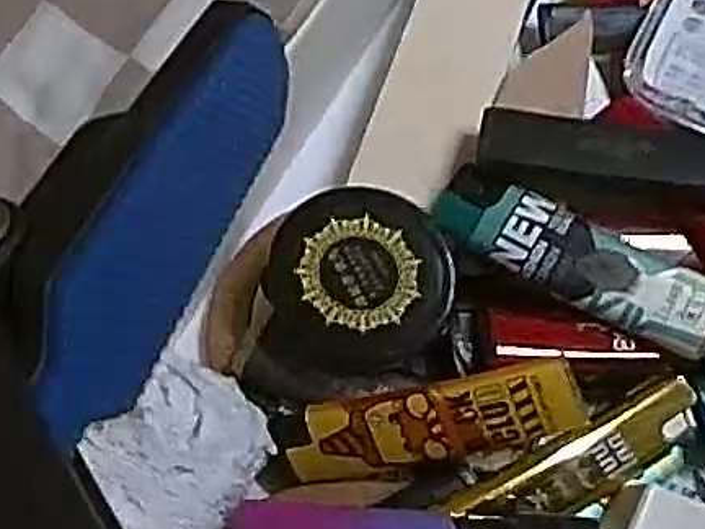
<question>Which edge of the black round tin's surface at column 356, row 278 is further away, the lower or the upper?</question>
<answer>upper</answer>
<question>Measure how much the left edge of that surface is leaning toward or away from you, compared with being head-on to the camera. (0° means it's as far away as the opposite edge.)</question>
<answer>2 degrees away</answer>
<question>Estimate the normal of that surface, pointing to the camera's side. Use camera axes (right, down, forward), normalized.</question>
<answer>(-0.03, -0.25, -0.97)</answer>
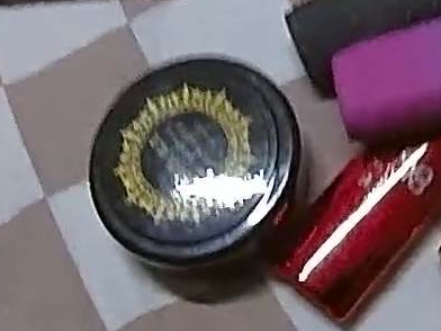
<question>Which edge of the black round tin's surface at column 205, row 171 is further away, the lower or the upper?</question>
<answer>upper</answer>
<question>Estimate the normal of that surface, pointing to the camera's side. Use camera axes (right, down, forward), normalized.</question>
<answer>(-0.26, -0.30, -0.92)</answer>
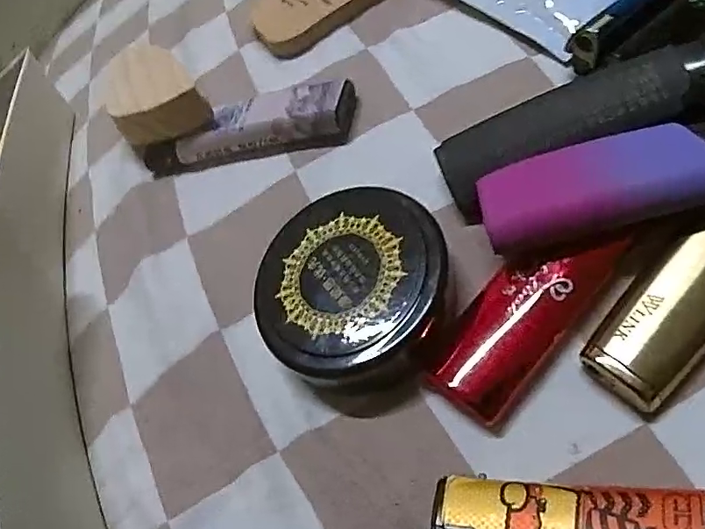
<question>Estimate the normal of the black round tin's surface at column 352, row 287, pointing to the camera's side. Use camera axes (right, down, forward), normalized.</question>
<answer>(-0.32, -0.41, -0.85)</answer>
